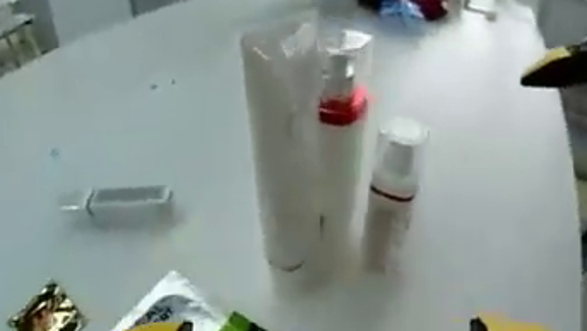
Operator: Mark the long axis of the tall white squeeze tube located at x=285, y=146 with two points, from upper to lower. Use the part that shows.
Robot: x=282, y=22 and x=291, y=270
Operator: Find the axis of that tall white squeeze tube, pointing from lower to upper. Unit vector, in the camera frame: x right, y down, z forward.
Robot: [-0.02, -0.81, -0.59]
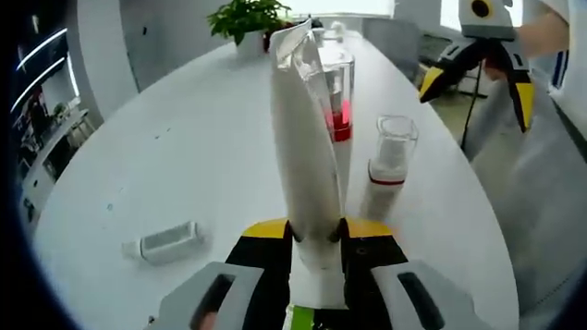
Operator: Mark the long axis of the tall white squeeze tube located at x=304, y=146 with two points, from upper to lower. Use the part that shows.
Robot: x=291, y=22 and x=320, y=269
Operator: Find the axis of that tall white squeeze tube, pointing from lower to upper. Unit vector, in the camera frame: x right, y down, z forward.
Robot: [-0.13, -0.87, -0.48]
